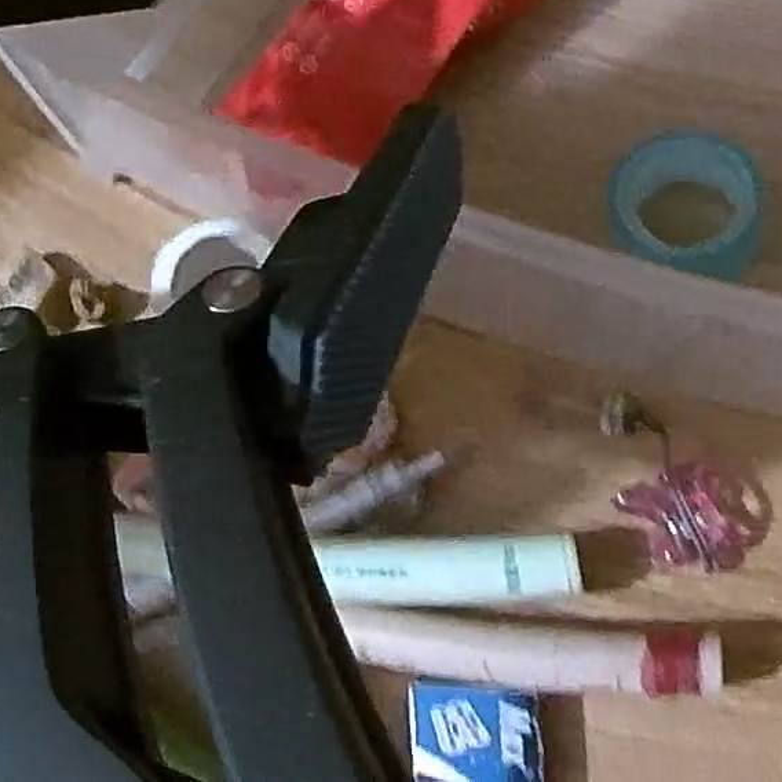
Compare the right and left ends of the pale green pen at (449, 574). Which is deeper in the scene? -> left
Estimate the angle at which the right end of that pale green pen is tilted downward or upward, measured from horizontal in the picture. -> up by 1°
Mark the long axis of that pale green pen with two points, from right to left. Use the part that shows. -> (581, 567) and (316, 570)
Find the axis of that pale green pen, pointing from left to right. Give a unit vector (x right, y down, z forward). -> x=0.98, y=-0.05, z=-0.19
